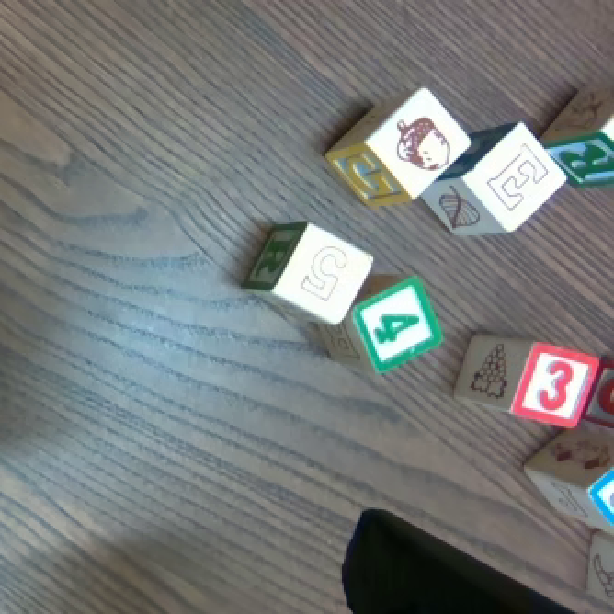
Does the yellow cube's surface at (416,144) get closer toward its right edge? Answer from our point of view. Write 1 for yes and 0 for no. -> 0
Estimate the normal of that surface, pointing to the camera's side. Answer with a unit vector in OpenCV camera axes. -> (0.45, 0.06, -0.89)
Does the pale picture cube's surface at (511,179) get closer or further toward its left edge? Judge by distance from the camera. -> closer
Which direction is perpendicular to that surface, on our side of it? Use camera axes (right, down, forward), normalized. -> (0.46, 0.10, -0.88)
